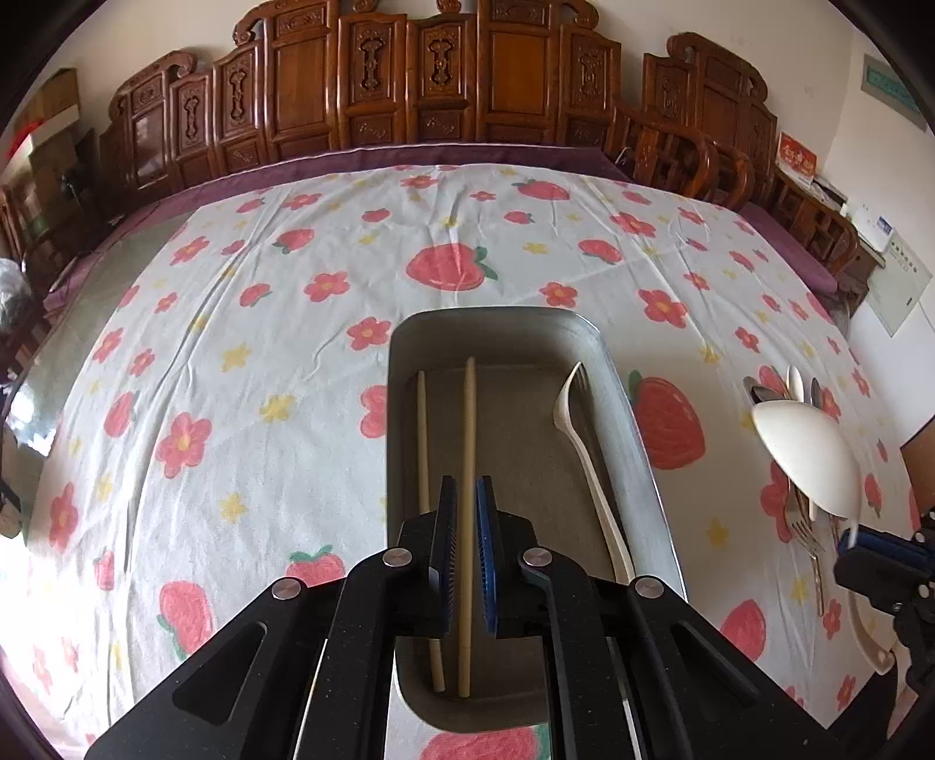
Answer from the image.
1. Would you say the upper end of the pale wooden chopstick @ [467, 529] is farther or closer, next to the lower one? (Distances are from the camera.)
Farther.
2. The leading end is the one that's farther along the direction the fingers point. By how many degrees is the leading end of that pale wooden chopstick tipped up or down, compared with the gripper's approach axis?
41 degrees up.
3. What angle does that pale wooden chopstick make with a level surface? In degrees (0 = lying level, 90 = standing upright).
1 degree.
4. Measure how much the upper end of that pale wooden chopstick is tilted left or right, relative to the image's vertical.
1 degree right.
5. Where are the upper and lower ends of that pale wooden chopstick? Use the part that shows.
[471, 356] and [463, 697]
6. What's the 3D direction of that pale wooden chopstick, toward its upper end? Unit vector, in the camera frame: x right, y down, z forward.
x=0.02, y=-0.80, z=0.60
